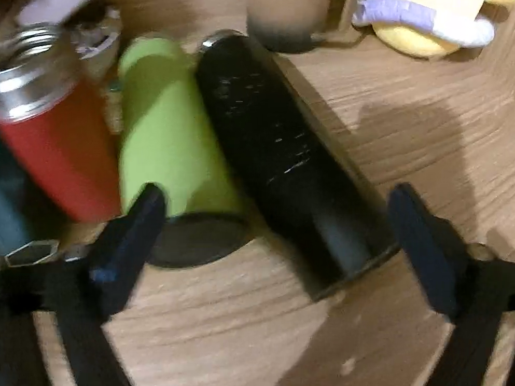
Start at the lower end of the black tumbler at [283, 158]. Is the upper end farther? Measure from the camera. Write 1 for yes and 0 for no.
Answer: 1
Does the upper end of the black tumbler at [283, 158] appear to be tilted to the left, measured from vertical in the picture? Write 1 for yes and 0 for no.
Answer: 1
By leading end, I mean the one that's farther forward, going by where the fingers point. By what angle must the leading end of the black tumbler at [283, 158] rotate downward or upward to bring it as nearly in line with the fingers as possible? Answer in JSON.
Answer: {"turn": "down", "degrees": 31}
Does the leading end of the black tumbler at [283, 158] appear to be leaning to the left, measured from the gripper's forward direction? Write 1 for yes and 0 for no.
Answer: 1
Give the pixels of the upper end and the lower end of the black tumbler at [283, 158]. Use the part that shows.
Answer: [212, 34] and [357, 278]
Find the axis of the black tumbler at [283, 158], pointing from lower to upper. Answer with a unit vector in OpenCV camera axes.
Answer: (-0.40, -0.80, 0.44)
